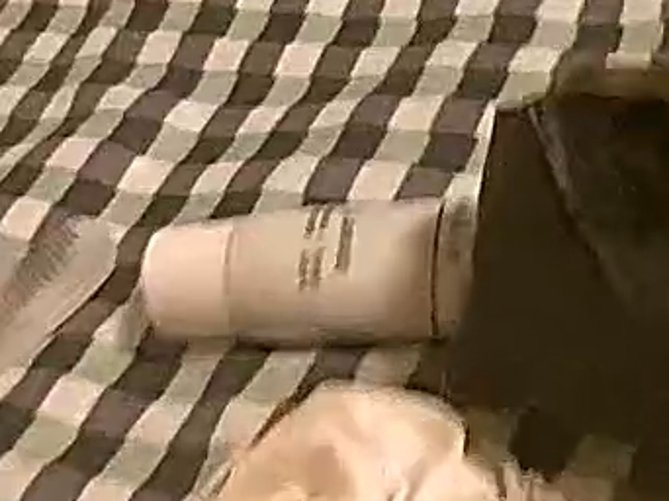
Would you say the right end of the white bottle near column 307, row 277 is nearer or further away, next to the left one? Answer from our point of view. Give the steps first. Ends: right column 476, row 267; left column 139, row 289
Axis, left to right (right, down, forward): x=0.95, y=-0.06, z=-0.31
Result: Nearer.
